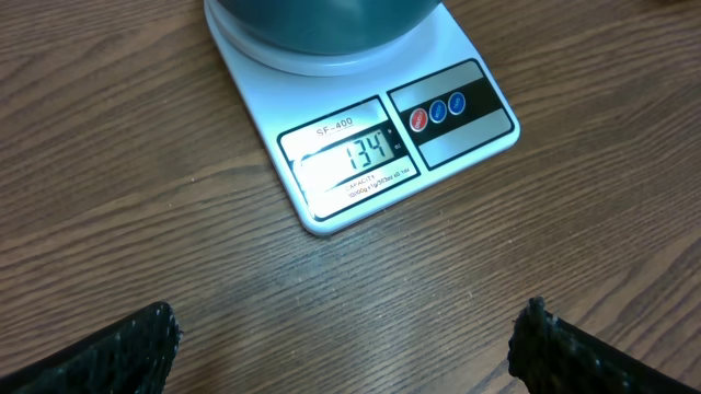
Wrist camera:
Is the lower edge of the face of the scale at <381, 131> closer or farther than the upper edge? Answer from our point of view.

closer

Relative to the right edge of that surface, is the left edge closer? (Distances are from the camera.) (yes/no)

yes

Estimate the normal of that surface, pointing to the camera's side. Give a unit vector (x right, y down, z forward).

[0.13, -0.23, -0.97]

